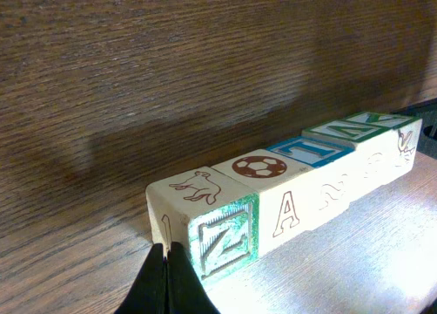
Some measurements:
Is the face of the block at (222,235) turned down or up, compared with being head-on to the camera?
Down.
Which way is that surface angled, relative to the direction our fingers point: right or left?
Right.
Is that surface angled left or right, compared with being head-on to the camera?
Right.
